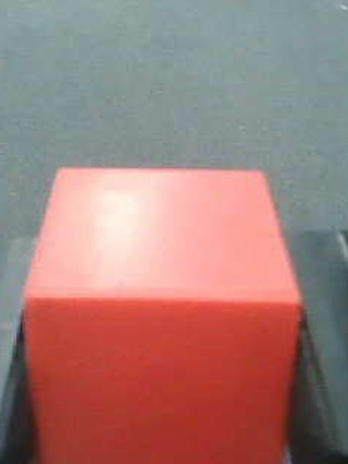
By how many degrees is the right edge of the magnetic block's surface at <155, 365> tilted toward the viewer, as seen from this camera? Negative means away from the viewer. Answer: -1
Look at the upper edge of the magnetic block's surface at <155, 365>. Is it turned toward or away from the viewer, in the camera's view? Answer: toward
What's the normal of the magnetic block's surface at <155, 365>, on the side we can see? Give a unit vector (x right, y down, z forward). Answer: x=0.04, y=0.54, z=-0.84
